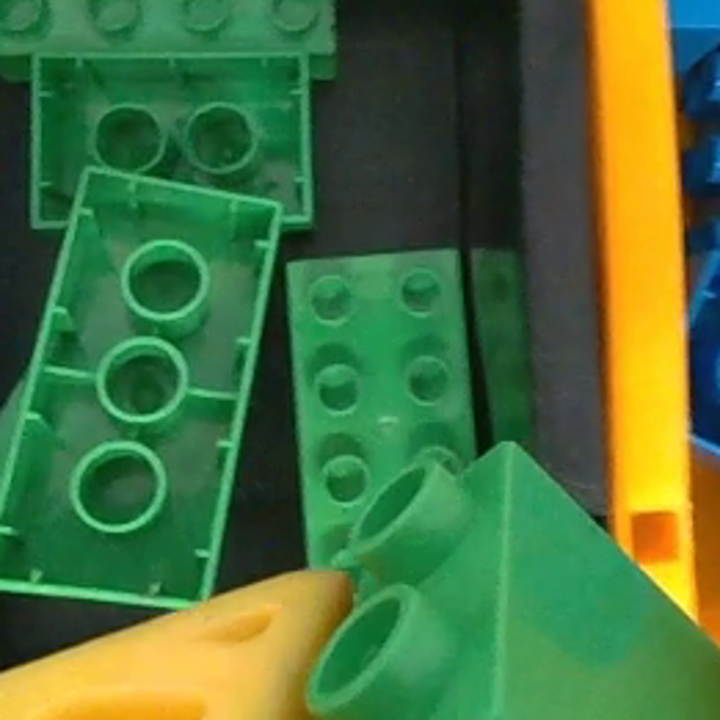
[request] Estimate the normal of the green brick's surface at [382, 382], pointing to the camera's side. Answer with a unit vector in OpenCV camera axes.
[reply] (-0.07, -0.03, -1.00)
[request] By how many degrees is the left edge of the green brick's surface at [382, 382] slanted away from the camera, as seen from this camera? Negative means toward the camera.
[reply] 3
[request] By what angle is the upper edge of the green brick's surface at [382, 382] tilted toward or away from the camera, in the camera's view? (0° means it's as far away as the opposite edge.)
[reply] 0 degrees
